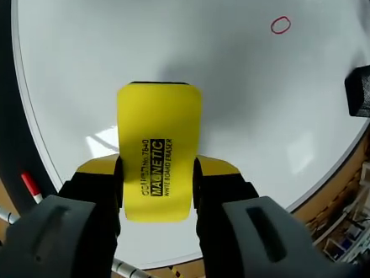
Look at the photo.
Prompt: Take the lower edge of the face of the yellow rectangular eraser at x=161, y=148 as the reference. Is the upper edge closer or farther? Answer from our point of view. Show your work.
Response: Normal (right, down, forward): x=0.19, y=0.30, z=-0.93
Result: closer

